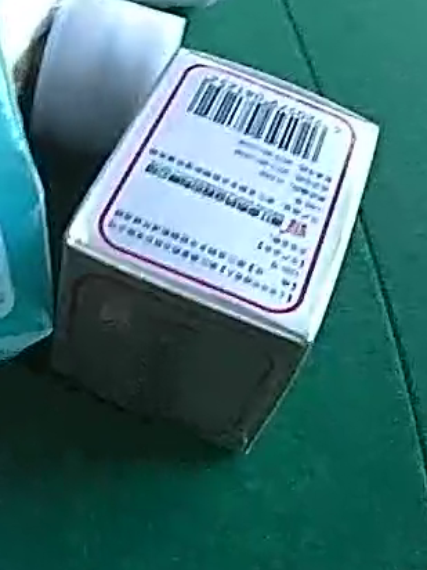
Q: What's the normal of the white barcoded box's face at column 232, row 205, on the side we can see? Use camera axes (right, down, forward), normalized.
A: [0.22, -0.53, -0.82]
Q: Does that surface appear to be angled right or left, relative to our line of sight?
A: Right
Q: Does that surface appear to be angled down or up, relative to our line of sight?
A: Up
